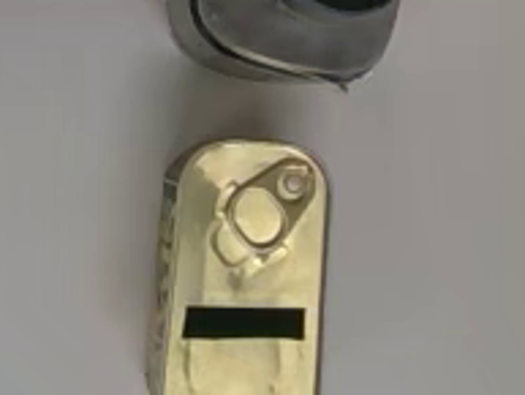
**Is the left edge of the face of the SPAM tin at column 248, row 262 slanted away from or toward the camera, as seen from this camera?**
Toward.

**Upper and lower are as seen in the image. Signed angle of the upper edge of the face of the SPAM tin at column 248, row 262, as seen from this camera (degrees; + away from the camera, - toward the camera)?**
-9

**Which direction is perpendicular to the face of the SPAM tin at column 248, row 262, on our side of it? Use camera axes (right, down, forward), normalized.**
x=0.21, y=0.11, z=-0.97

